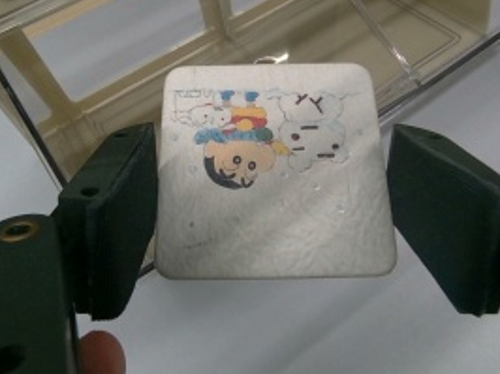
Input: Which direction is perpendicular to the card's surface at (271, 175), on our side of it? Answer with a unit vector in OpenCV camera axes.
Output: [-0.02, -0.17, -0.99]
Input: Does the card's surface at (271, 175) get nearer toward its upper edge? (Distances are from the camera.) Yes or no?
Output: No
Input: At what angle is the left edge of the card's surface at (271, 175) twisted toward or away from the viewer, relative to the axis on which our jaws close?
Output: 2° away from the viewer
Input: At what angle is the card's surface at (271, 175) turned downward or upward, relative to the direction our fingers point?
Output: 32° upward
